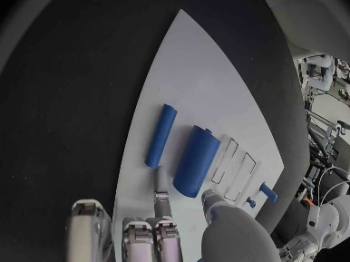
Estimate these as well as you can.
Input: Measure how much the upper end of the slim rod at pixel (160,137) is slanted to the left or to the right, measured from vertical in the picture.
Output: 20 degrees right
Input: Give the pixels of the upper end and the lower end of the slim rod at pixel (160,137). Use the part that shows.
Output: (172,107) and (149,167)
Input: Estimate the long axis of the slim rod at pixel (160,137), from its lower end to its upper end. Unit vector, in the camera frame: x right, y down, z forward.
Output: [0.44, -0.90, 0.00]
